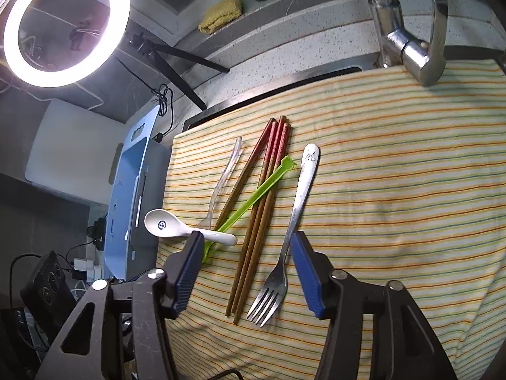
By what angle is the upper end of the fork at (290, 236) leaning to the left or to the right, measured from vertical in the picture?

16° right

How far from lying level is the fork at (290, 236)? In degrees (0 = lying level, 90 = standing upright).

1°

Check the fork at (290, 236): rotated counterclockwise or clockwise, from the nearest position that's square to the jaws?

CW

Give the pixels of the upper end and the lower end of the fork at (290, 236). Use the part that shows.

(312, 143) and (258, 326)

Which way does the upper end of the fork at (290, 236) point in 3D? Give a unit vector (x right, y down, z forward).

x=0.27, y=-0.96, z=0.07

